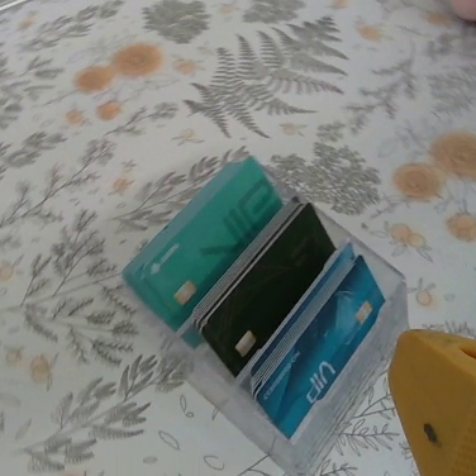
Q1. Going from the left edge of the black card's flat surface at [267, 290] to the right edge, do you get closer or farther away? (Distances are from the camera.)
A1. farther away

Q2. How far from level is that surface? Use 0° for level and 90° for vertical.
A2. 43°

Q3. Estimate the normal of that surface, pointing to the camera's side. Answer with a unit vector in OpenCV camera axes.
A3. [0.58, 0.06, -0.81]

